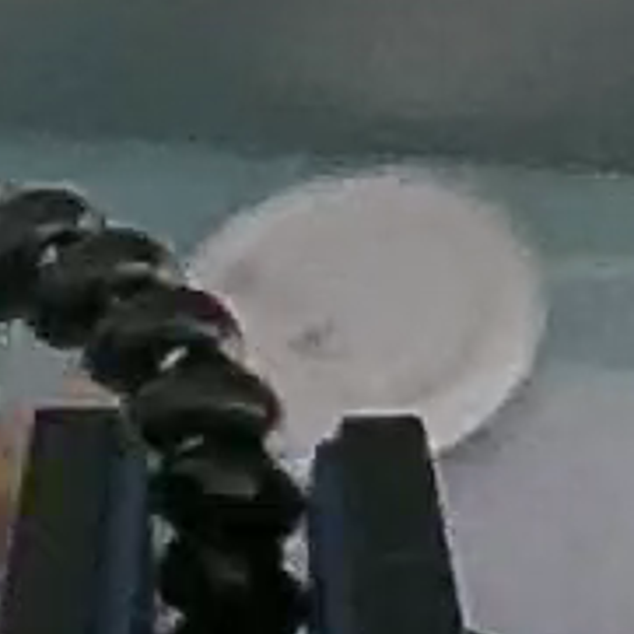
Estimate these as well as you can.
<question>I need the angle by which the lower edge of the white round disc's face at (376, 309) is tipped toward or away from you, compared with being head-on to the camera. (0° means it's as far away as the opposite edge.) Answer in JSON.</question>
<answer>{"direction": "toward", "degrees": 33}</answer>
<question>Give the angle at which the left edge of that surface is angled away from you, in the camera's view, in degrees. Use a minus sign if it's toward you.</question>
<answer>21</answer>
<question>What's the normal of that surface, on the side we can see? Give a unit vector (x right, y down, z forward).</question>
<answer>[-0.32, -0.52, -0.79]</answer>
